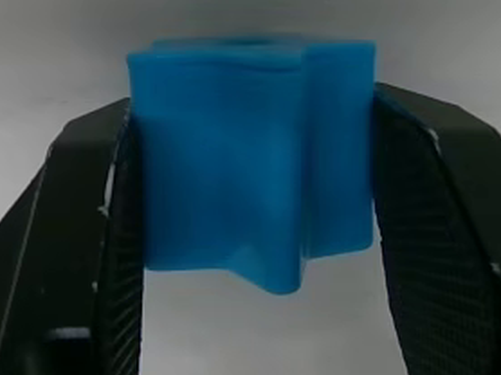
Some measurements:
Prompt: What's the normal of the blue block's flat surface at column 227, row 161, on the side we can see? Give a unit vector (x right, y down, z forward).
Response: (-0.13, 0.25, -0.96)

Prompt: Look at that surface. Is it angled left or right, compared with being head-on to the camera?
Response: left

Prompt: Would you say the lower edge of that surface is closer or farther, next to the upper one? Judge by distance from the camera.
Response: farther

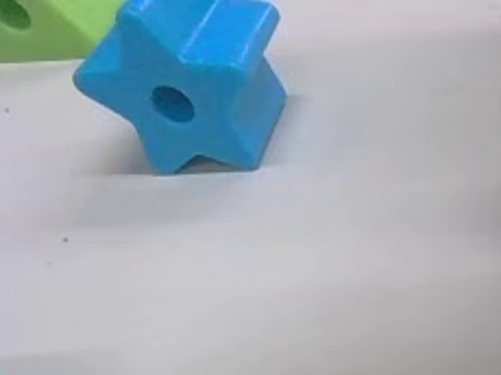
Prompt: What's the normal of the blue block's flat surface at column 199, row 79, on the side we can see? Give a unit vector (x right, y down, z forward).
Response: (-0.31, 0.43, -0.85)

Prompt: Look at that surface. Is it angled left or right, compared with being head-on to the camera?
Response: left

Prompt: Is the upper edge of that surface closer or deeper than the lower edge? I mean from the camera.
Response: closer

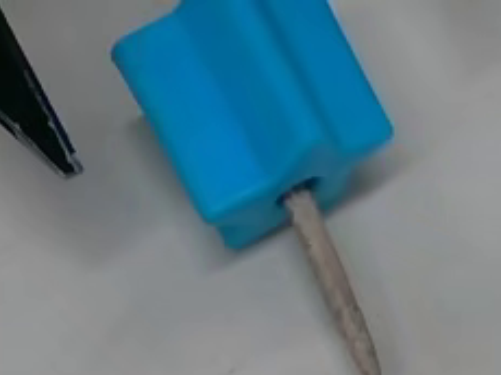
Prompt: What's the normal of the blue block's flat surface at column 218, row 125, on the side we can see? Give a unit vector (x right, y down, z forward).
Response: (-0.03, -0.32, -0.95)

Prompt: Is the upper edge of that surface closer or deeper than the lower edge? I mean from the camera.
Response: deeper

